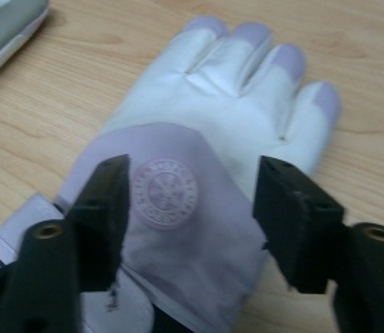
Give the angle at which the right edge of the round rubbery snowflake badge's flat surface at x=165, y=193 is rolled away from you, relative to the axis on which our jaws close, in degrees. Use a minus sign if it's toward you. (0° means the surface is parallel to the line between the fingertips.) -2
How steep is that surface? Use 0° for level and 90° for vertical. 14 deg
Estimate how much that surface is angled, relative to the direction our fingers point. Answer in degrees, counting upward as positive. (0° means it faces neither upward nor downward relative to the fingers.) 31
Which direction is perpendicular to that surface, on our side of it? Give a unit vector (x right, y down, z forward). (0.07, -0.22, -0.97)
